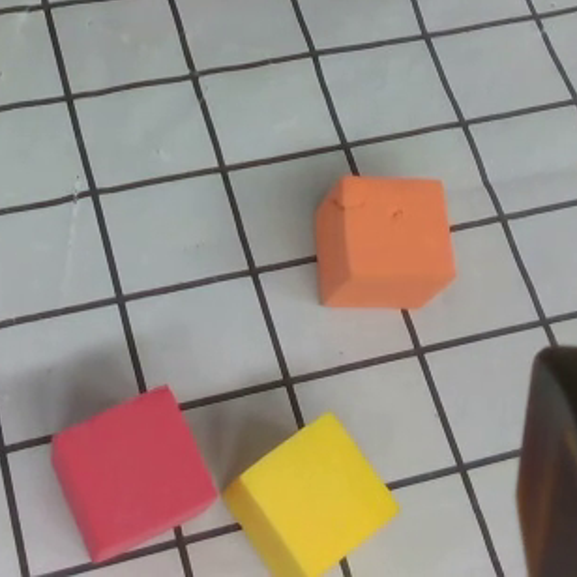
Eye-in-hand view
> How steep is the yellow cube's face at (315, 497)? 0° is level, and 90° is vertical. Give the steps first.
Normal (right, down, forward): x=0.23, y=-0.30, z=-0.93
Up: x=0.20, y=-0.32, z=-0.92
Result: 2 degrees
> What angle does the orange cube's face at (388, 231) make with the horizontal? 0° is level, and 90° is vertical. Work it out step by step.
Normal (right, down, forward): x=0.21, y=-0.30, z=-0.93
Up: x=0.20, y=-0.32, z=-0.92
Result: 1 degree
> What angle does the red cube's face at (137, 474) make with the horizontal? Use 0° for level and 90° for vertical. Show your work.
Normal (right, down, forward): x=0.25, y=-0.28, z=-0.93
Up: x=0.20, y=-0.32, z=-0.92
Result: 4 degrees
